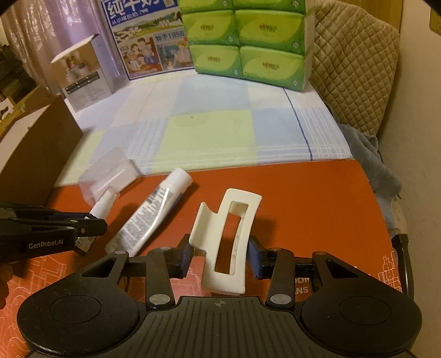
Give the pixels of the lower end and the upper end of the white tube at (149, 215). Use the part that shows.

(114, 259) and (186, 172)

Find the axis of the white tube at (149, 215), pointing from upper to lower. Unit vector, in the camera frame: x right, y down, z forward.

(-0.63, 0.74, -0.24)

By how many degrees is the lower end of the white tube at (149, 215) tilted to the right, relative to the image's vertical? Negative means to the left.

-40

